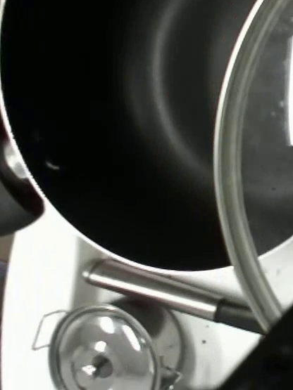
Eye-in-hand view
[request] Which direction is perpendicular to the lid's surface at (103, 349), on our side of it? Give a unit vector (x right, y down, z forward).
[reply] x=-0.67, y=0.09, z=-0.74
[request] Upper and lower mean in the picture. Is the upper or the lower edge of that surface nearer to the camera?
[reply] the upper edge
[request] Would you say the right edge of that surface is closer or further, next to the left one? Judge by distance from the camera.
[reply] closer
